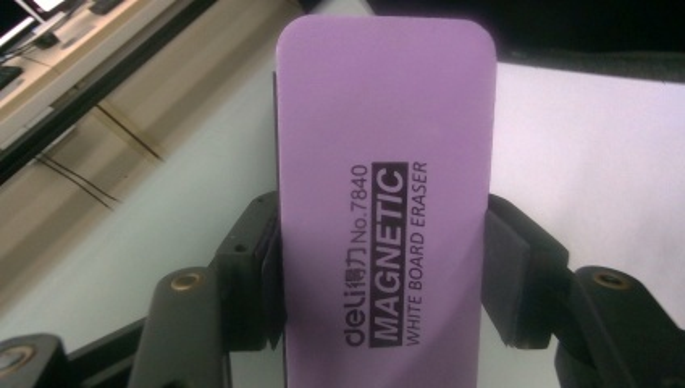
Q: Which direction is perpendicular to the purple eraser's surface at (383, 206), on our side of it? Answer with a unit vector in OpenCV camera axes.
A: (0.05, 0.12, -0.99)
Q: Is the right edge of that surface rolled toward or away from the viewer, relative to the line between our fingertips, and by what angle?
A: 3 degrees away
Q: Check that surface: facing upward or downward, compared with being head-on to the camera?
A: Down
